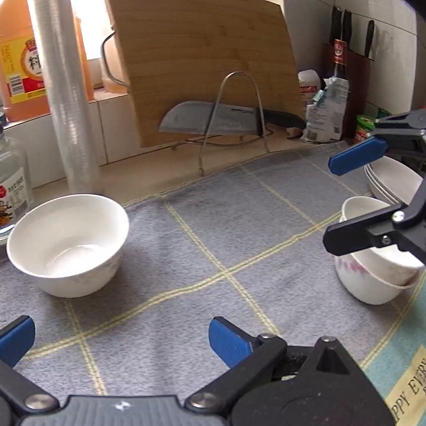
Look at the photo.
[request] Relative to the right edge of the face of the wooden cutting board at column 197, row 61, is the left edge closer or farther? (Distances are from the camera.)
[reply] Closer.
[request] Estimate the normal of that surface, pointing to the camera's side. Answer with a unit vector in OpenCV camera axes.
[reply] x=0.59, y=0.24, z=-0.77
